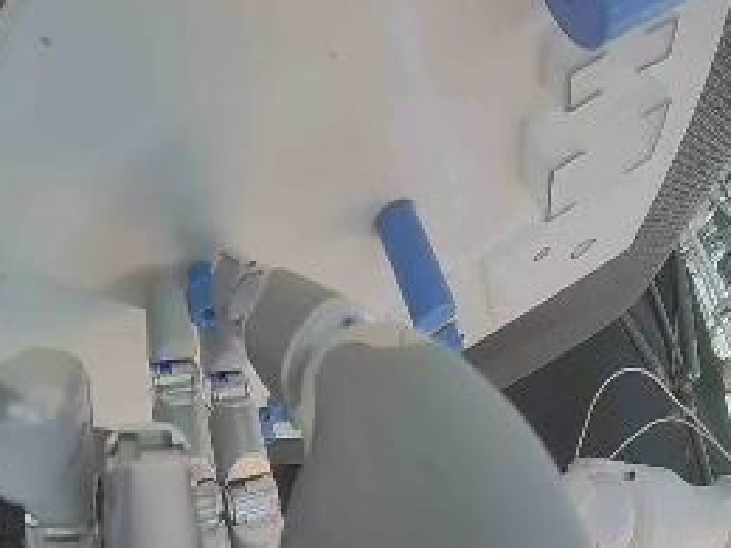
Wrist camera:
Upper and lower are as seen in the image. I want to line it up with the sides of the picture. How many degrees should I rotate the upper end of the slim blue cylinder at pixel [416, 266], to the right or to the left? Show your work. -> Ends: upper [389, 205]; lower [441, 327]
Result: Turn it to the right by 23 degrees
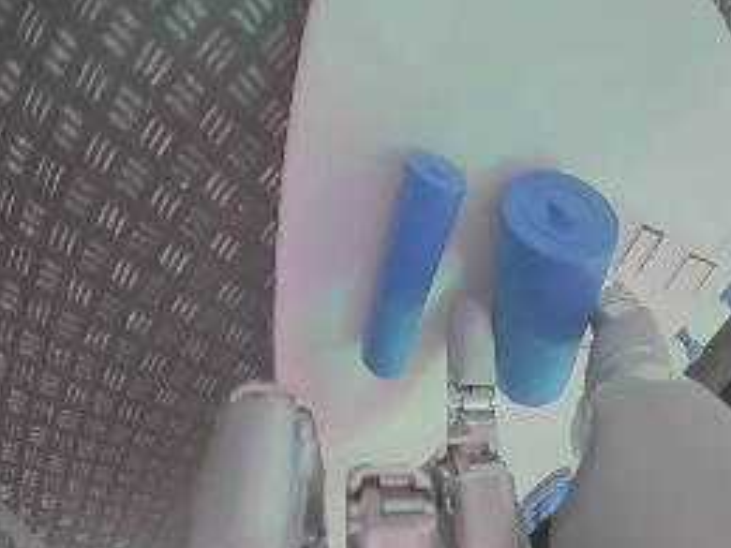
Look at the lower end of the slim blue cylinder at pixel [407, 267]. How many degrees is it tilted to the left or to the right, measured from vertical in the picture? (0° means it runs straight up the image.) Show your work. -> Ends: lower [378, 377]; upper [441, 158]
Result: To the left by 16 degrees
